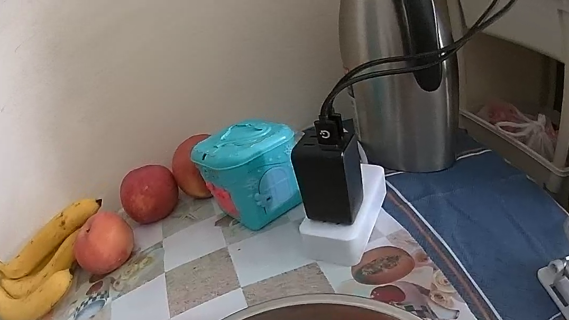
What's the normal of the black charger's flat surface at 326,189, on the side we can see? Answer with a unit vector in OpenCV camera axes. (-0.32, 0.52, -0.79)
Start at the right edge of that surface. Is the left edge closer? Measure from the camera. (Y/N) N
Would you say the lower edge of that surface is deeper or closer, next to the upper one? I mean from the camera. deeper
